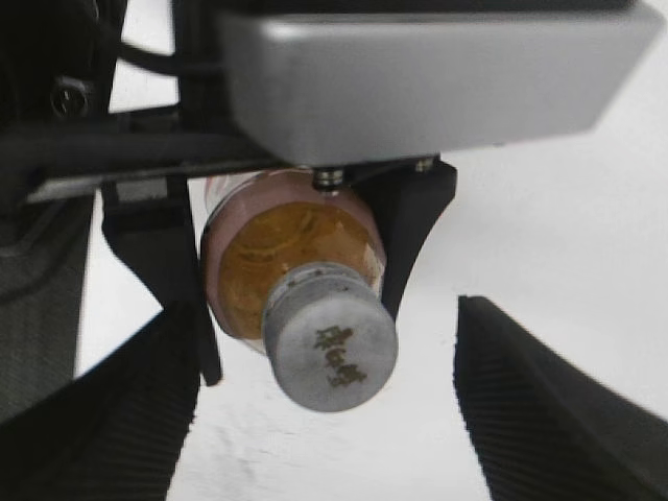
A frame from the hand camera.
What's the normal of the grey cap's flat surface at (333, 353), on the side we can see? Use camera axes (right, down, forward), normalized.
[0.17, 0.29, -0.94]

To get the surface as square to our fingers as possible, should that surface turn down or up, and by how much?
Turn it down by 9 deg.

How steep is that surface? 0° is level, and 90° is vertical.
2 deg.

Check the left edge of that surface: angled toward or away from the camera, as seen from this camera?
Toward.

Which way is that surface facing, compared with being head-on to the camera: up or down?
Down.

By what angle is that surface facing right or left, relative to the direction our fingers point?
Right by 9 deg.

